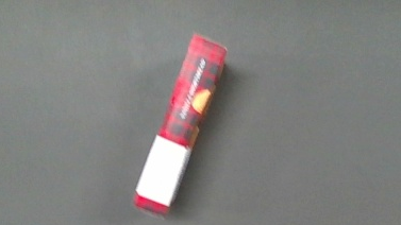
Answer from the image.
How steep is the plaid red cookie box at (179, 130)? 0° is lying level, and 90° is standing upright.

2 degrees.

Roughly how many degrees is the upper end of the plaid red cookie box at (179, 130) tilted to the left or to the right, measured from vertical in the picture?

Right by 20 degrees.

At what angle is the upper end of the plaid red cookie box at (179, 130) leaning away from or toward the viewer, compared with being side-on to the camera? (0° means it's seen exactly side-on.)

Away by 1 degree.

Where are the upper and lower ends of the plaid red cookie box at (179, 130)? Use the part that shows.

(211, 40) and (149, 211)

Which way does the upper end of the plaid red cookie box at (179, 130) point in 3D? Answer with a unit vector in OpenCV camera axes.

(0.37, -0.93, 0.08)

